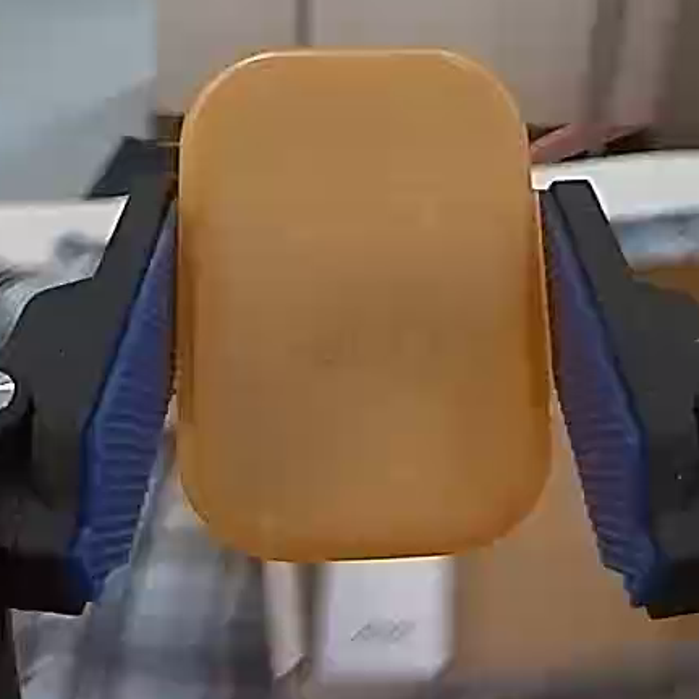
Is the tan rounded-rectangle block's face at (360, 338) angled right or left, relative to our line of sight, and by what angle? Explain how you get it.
Normal (right, down, forward): (0.01, -0.01, -1.00)
Result: 1° right

